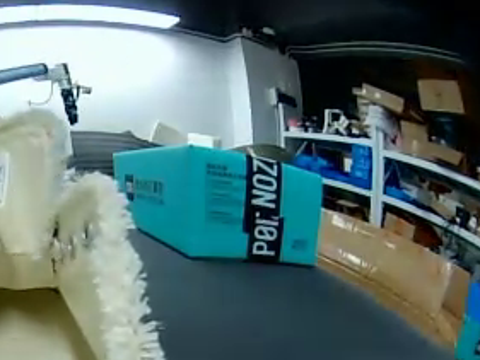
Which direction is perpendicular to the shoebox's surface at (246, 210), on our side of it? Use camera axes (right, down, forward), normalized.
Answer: x=0.55, y=0.08, z=-0.83
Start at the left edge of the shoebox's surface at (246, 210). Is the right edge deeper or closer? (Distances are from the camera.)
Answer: deeper
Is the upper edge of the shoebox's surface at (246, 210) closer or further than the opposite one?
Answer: closer
